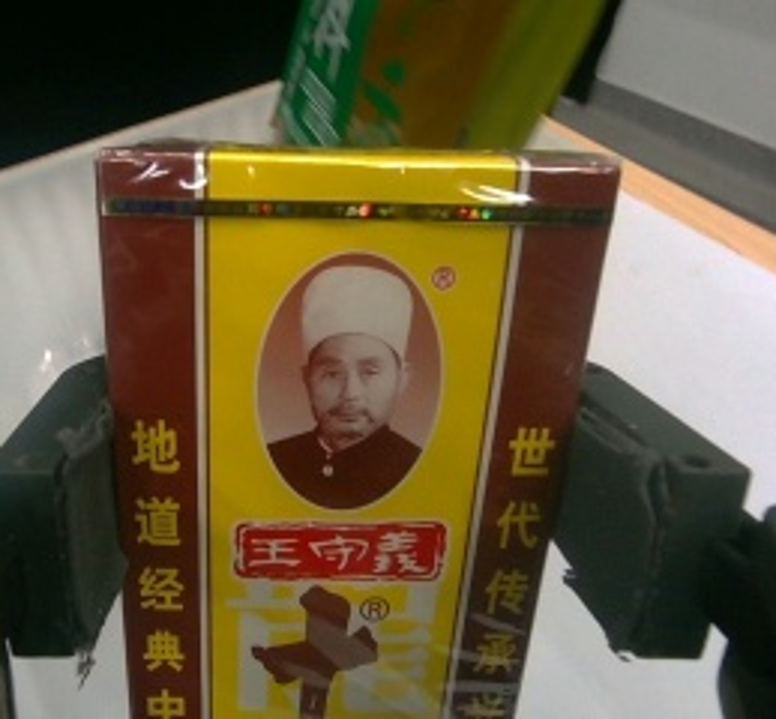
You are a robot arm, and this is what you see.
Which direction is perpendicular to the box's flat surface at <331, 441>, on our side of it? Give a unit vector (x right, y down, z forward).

(0.18, 0.28, -0.94)

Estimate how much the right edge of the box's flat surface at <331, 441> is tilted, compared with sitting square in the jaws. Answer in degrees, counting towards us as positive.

0

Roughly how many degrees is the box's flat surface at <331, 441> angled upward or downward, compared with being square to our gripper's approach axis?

2 deg upward.

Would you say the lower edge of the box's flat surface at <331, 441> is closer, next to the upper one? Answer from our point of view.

No.

